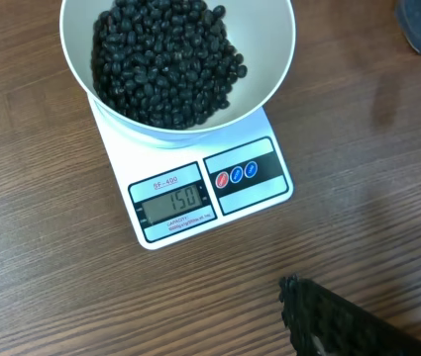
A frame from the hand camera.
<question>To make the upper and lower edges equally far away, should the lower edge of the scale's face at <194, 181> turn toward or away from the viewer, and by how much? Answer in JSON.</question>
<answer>{"turn": "away", "degrees": 4}</answer>
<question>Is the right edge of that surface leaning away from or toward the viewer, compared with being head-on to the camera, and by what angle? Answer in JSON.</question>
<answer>{"direction": "away", "degrees": 13}</answer>
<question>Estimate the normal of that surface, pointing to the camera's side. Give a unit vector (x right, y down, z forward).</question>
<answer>(0.26, -0.07, -0.96)</answer>
